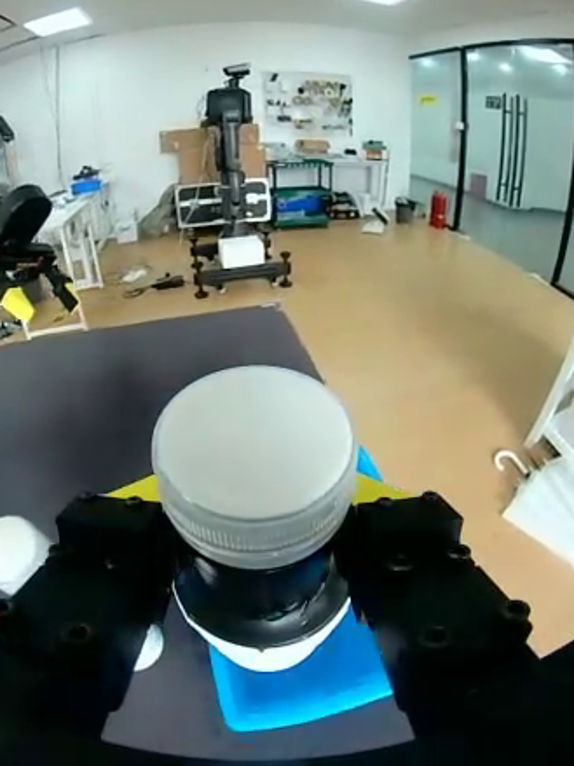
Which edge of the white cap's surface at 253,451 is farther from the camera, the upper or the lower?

The upper edge.

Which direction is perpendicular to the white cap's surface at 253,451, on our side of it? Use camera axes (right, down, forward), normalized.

x=0.01, y=-0.65, z=-0.76

